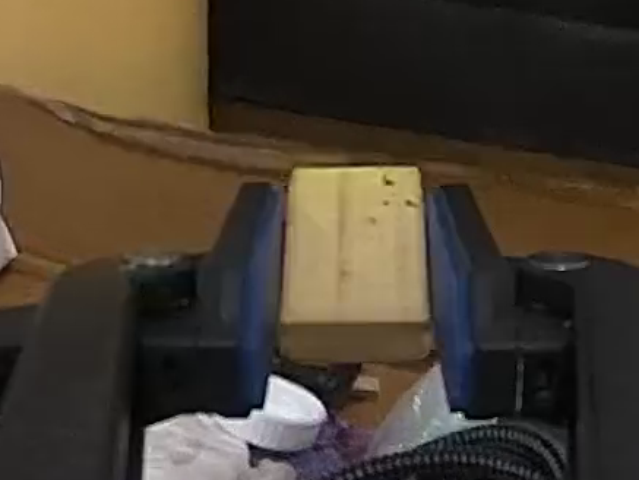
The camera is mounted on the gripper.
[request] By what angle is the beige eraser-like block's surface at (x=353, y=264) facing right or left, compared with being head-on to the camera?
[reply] 1° left
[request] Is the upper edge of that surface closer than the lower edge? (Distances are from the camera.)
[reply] nope
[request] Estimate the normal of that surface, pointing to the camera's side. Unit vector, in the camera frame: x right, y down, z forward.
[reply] [-0.04, -0.63, -0.77]
